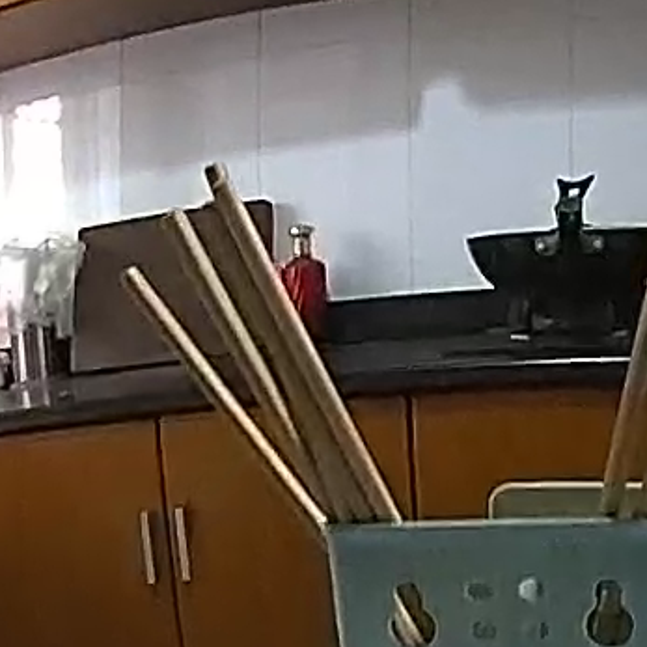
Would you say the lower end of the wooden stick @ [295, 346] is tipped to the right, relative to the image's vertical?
yes

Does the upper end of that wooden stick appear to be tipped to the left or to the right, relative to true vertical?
to the left

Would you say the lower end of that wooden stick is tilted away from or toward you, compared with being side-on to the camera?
away from me

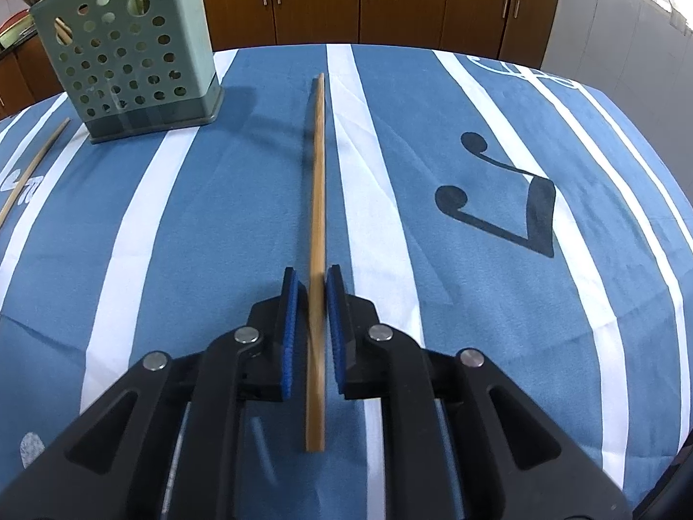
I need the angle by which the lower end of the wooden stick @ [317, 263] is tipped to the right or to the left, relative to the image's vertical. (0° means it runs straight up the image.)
to the left by 1°

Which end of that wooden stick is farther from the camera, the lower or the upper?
the upper end

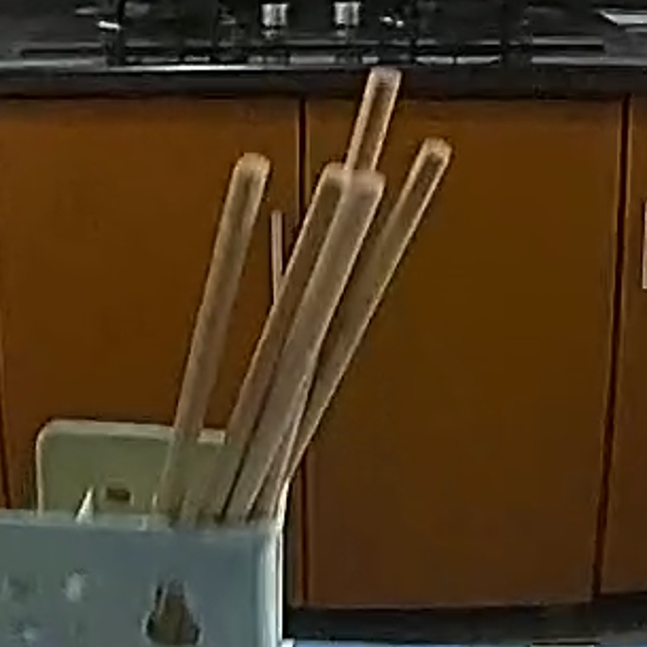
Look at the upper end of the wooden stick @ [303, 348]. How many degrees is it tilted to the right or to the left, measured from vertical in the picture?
to the right by 20°

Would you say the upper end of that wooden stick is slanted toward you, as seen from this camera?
yes

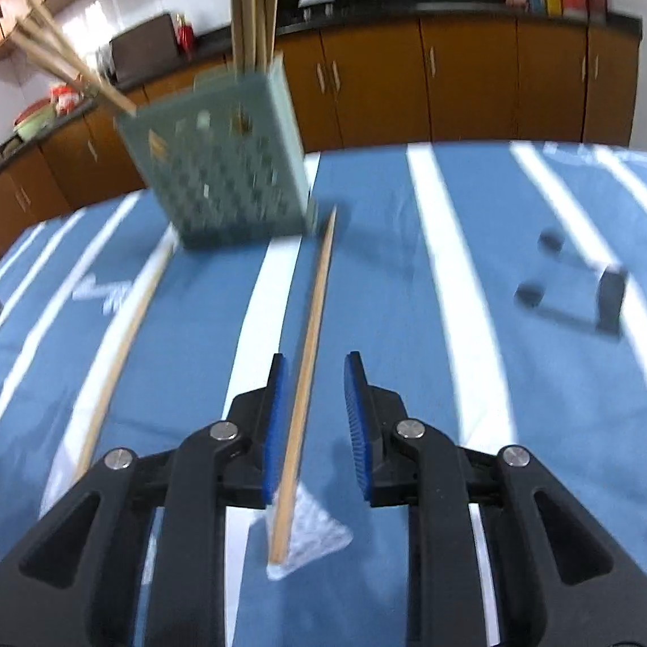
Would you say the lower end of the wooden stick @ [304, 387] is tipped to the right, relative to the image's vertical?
no

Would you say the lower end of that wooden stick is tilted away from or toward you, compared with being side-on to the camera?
toward me

